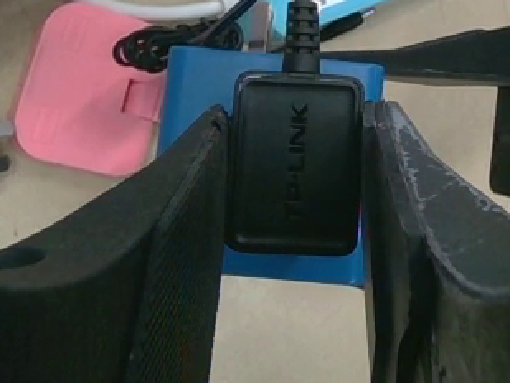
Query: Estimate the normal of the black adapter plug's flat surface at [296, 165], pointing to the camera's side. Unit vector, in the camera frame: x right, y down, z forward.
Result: (-0.08, 0.04, -1.00)
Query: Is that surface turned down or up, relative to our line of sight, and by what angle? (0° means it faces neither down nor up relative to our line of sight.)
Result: 0°
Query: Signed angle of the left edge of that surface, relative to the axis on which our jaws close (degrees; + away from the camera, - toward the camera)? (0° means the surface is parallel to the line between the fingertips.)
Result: -2
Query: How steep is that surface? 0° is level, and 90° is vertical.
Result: 33°
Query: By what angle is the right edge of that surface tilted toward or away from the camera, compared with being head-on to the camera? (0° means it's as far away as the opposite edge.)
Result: toward by 1°
